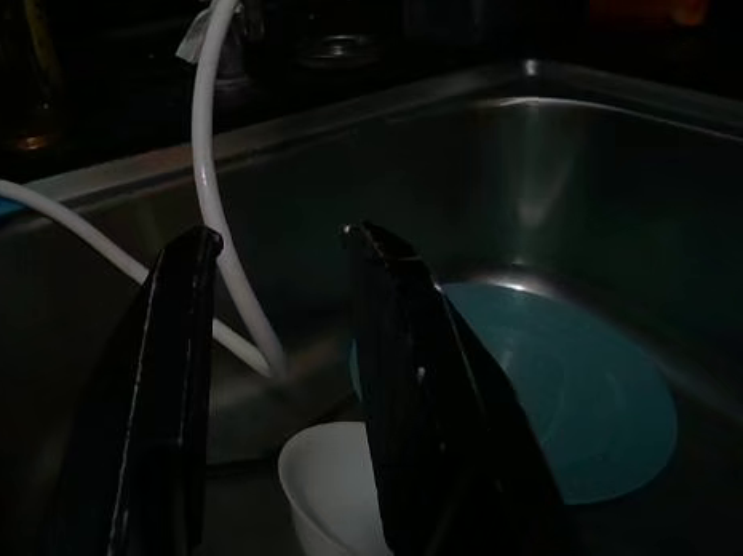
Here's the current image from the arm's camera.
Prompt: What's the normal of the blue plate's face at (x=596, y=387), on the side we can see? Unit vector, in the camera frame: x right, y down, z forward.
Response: [-0.16, -0.74, -0.65]

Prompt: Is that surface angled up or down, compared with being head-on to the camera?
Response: Up.

